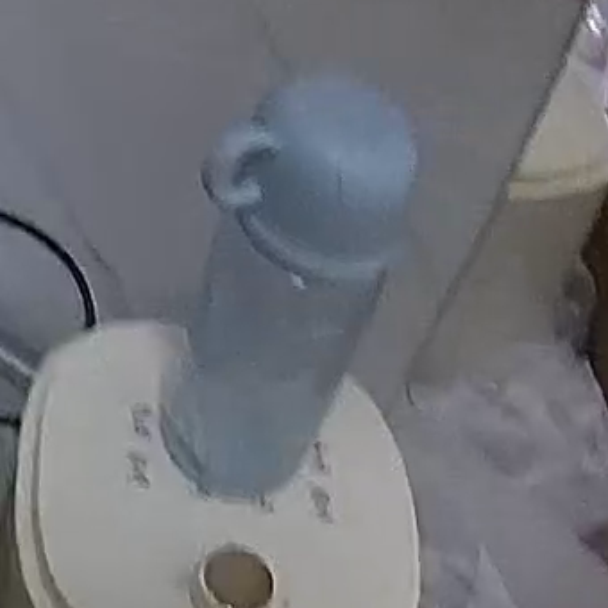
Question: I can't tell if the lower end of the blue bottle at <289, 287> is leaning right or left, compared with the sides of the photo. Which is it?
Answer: left

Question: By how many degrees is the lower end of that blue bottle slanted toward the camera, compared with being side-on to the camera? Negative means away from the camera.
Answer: -43

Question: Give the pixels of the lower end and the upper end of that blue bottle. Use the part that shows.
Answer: <217, 497> and <347, 74>

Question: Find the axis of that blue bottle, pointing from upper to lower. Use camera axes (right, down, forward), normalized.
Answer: (-0.27, 0.69, 0.67)

